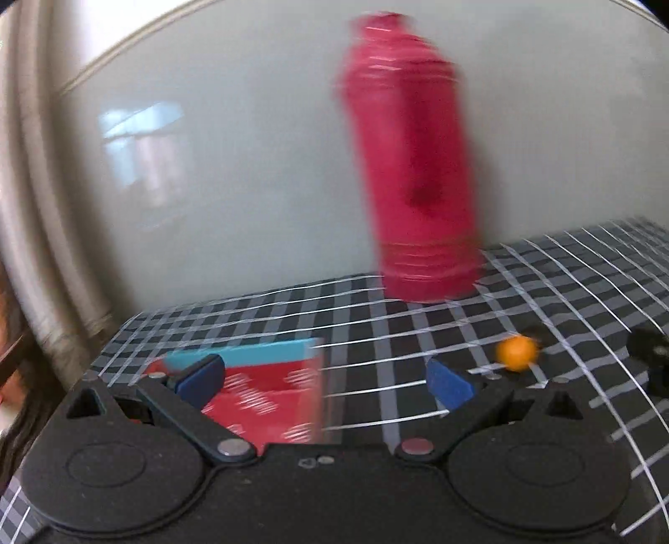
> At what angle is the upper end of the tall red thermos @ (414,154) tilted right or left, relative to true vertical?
Left by 1 degree
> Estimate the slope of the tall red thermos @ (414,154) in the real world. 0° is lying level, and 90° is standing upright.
89 degrees
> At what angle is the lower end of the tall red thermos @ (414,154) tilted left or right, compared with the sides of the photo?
Right by 12 degrees
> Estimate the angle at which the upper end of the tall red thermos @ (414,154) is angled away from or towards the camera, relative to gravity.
0 degrees
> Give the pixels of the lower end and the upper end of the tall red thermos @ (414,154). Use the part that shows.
(436,302) and (375,13)
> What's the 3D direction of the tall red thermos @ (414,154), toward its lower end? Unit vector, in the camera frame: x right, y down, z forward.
(0.24, 0.88, 0.40)
